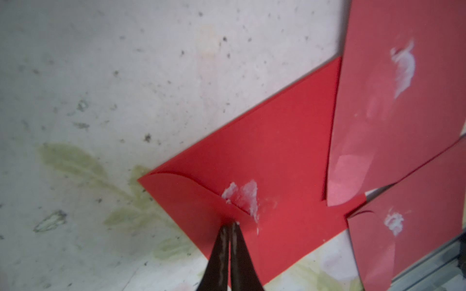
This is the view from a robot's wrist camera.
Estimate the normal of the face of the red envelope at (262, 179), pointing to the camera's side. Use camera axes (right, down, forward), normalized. [0.23, 0.34, -0.91]
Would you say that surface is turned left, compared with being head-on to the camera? no
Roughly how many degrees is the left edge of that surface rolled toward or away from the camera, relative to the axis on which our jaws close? 12 degrees toward the camera
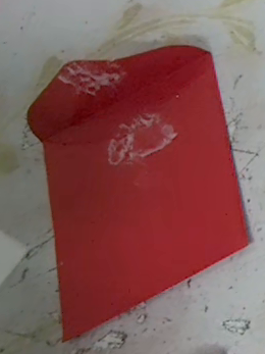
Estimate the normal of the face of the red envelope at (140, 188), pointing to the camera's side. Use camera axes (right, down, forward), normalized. [-0.68, -0.21, -0.70]
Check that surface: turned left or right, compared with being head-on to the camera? left
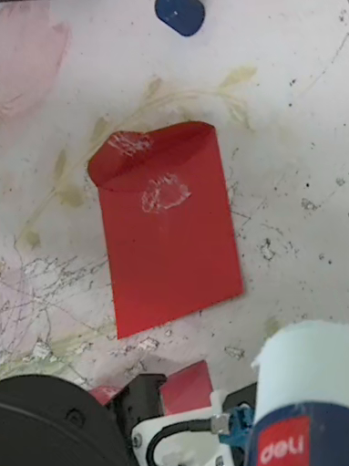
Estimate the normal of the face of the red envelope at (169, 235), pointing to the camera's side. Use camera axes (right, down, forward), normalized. [-0.64, -0.14, -0.76]
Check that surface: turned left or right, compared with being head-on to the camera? left
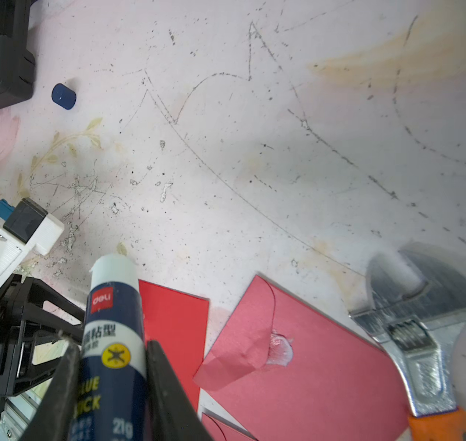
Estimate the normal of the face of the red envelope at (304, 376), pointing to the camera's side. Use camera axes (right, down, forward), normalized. [-0.16, -0.04, -0.99]
